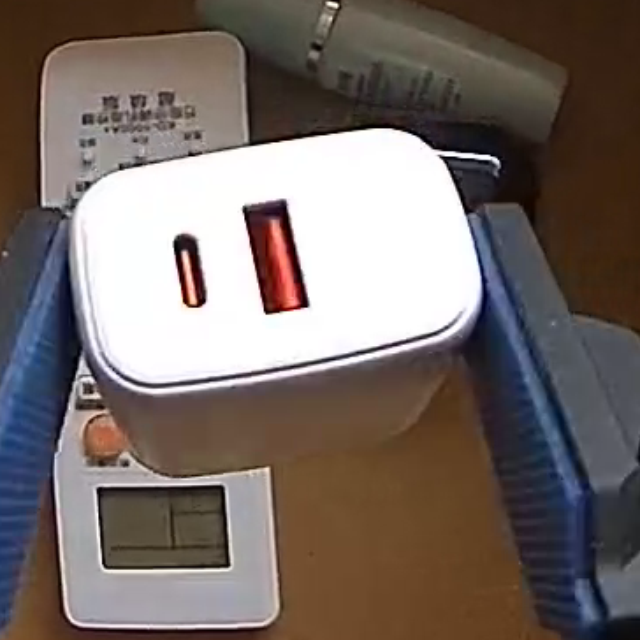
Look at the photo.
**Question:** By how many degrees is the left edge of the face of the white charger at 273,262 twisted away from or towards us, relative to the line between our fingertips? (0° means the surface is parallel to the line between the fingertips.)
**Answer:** 2° away

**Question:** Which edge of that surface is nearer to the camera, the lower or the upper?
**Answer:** lower

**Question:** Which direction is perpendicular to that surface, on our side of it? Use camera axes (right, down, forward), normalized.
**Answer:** (0.01, -0.33, -0.94)

